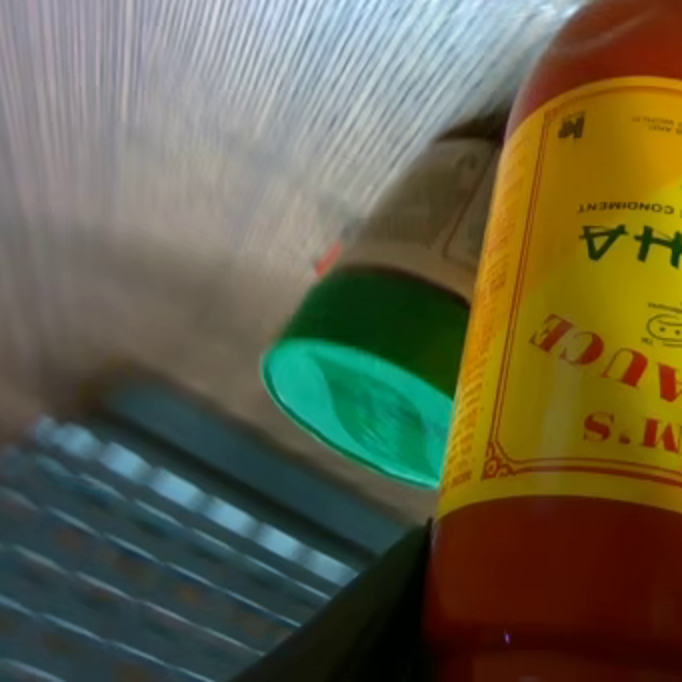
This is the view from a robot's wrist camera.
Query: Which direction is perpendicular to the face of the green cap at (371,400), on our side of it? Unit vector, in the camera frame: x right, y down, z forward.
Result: (-0.49, 0.75, -0.45)
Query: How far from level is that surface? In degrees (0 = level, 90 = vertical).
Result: 0 degrees.
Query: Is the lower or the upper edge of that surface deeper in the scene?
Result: Lower.
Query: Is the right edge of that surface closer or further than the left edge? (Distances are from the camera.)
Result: Closer.
